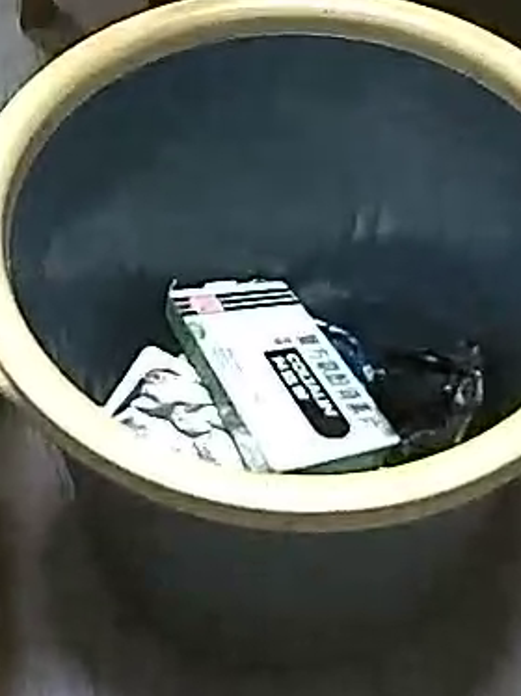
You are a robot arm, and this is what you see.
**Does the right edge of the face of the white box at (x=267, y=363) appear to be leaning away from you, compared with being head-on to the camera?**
Yes.

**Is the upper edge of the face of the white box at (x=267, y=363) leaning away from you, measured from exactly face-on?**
Yes.

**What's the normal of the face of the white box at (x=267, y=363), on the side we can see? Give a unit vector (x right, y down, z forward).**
[0.18, -0.72, -0.67]

